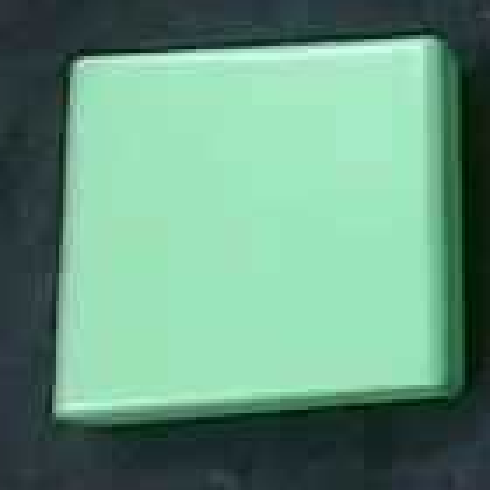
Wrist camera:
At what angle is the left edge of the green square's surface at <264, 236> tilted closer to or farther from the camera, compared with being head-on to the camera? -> 21 degrees farther
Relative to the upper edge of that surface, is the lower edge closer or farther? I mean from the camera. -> closer
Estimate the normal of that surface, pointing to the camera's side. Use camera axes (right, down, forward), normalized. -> (-0.35, -0.19, -0.92)
